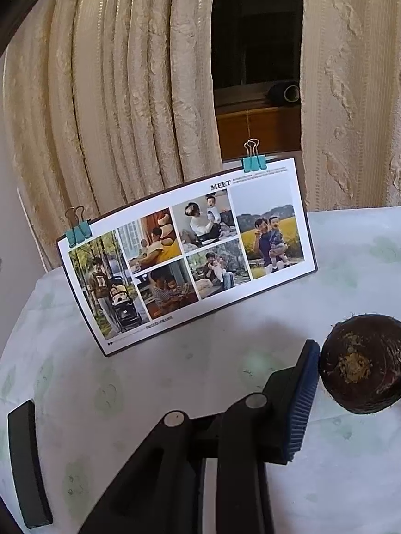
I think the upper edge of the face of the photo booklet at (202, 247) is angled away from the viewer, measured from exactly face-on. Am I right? nope
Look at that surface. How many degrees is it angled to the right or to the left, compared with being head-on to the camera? right by 3 deg
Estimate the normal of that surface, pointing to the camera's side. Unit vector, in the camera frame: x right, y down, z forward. (0.05, 0.25, -0.97)
